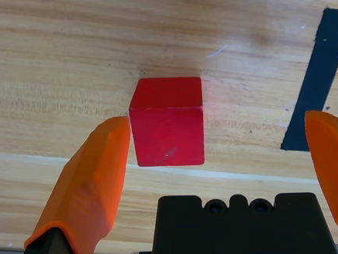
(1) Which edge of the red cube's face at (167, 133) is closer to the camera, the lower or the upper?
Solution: upper
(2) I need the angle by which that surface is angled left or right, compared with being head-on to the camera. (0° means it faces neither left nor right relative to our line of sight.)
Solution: 4° left
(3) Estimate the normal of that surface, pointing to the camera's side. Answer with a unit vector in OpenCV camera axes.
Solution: [-0.06, 0.55, -0.84]
